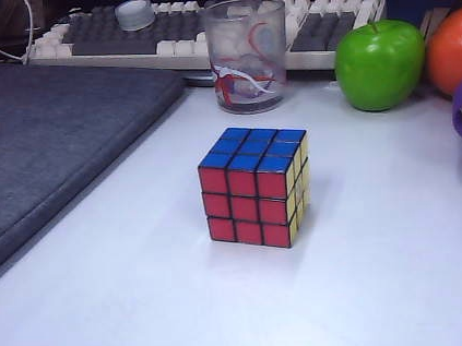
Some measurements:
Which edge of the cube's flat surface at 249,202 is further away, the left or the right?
the left edge
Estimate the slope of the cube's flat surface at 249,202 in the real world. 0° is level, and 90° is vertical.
90 degrees
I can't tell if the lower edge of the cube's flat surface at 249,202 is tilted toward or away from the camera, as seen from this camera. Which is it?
away
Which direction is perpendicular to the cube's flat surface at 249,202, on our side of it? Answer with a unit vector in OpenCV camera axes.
x=-0.33, y=0.48, z=-0.81
